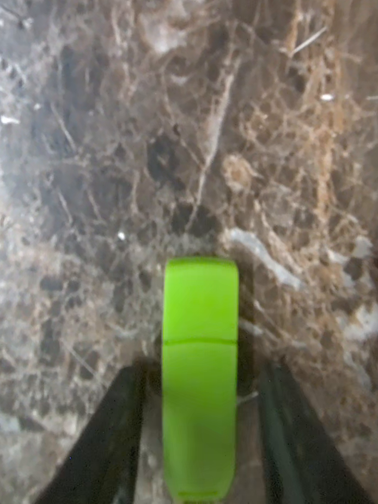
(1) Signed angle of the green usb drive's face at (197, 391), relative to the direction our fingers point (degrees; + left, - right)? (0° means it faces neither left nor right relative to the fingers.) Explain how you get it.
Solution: Normal (right, down, forward): x=-0.02, y=0.29, z=-0.96
Fingers: x=0.04, y=-0.61, z=0.79
Result: -1
